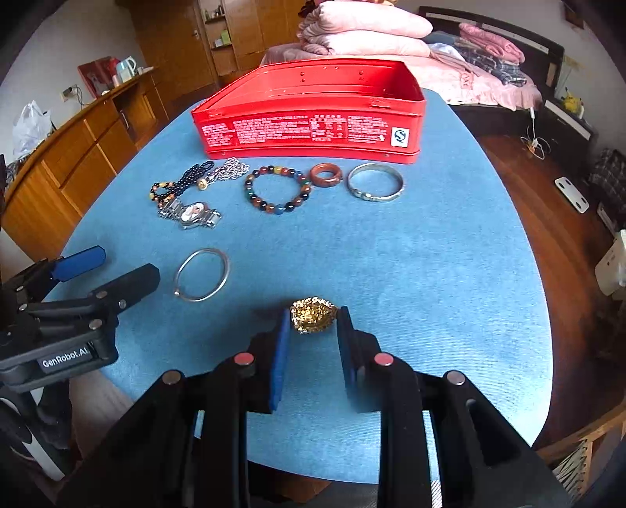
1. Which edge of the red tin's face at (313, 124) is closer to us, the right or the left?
the right edge
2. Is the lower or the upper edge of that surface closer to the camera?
the upper edge
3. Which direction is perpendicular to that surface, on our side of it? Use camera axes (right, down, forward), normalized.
[-0.22, 0.81, -0.55]
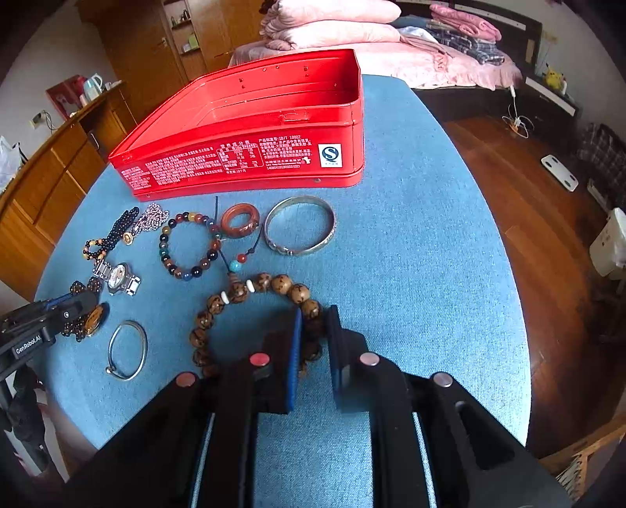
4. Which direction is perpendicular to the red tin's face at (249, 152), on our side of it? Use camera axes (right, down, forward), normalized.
[-0.12, 0.84, -0.53]
